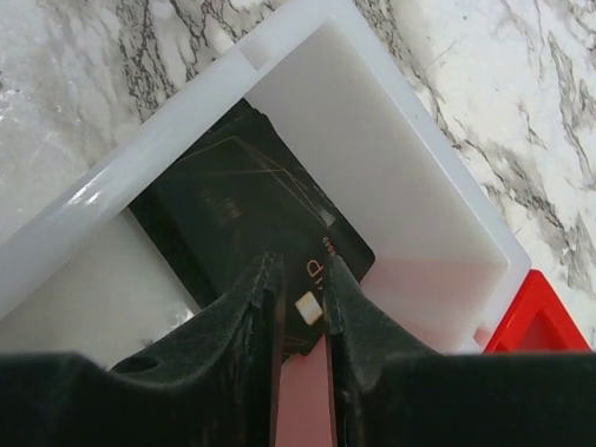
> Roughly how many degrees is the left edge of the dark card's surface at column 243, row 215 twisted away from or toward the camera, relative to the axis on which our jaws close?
toward by 32 deg
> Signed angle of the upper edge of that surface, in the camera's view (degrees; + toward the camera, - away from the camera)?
-2
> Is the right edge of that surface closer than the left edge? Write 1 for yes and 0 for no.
0
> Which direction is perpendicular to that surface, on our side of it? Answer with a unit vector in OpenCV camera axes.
x=0.49, y=-0.02, z=-0.87
